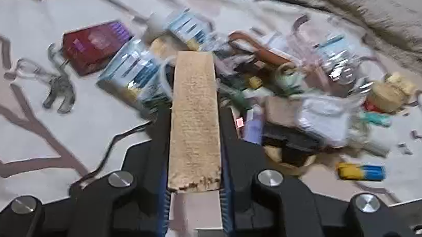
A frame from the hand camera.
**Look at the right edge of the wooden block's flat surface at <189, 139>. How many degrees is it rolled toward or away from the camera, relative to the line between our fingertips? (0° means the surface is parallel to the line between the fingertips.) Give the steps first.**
Normal (right, down, forward): x=0.03, y=-0.67, z=-0.74
Line between the fingertips: x=1.00, y=0.00, z=0.07
Result: 1° toward the camera

